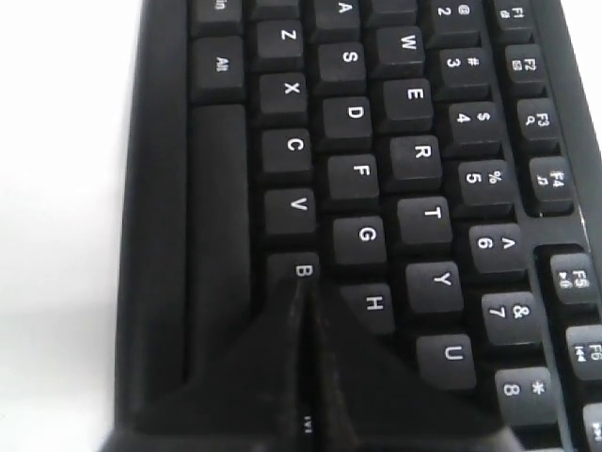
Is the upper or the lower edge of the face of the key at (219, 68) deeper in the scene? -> upper
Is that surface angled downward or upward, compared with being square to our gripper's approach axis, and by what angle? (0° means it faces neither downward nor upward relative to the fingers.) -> up by 36 deg
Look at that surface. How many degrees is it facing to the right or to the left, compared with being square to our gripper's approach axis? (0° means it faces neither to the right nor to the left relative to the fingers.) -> left by 7 deg
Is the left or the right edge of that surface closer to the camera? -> right
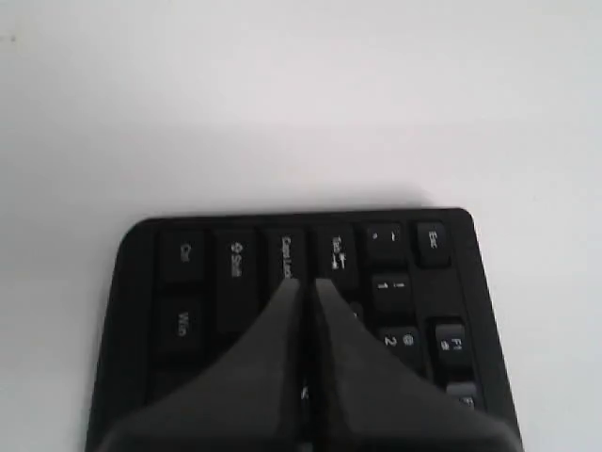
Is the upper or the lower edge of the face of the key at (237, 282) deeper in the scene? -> upper
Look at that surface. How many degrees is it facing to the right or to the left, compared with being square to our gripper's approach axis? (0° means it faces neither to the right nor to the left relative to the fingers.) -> right by 4 deg
